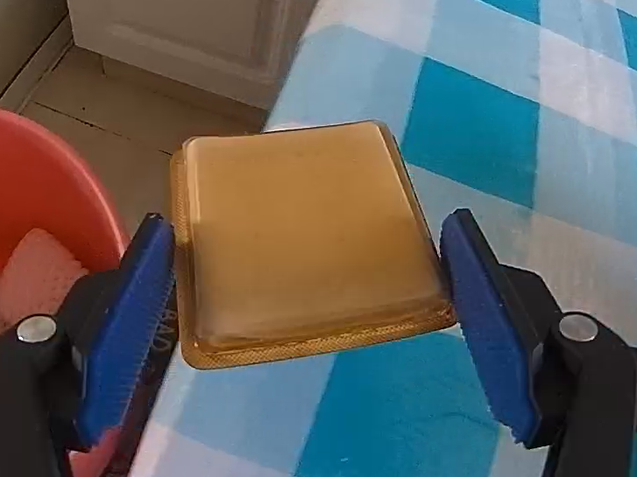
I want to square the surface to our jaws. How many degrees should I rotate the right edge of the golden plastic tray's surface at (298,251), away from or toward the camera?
turn it 2° away from the camera
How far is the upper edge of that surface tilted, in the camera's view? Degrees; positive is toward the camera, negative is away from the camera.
-25
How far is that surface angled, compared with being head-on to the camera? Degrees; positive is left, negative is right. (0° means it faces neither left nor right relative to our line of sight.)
2
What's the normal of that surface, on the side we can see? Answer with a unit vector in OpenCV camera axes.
(0.00, -0.44, -0.90)
